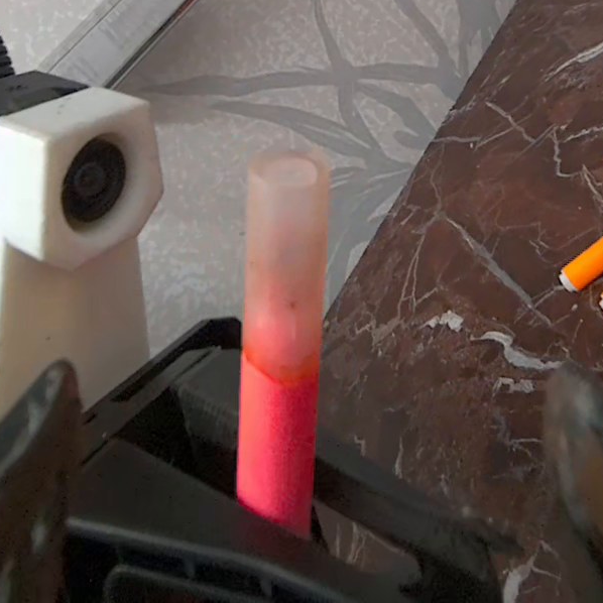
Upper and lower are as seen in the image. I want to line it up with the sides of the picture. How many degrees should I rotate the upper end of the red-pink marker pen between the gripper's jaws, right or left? Turn it 2 deg left
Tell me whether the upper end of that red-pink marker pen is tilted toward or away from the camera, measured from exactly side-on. Toward
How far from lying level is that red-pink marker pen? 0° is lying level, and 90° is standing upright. 40 deg
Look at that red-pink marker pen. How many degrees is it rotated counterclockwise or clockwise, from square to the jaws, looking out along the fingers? 2 deg clockwise
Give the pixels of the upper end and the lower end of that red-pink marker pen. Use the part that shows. 292,152 and 277,533
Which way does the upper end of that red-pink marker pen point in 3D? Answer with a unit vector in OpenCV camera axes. (0.04, -0.80, -0.60)
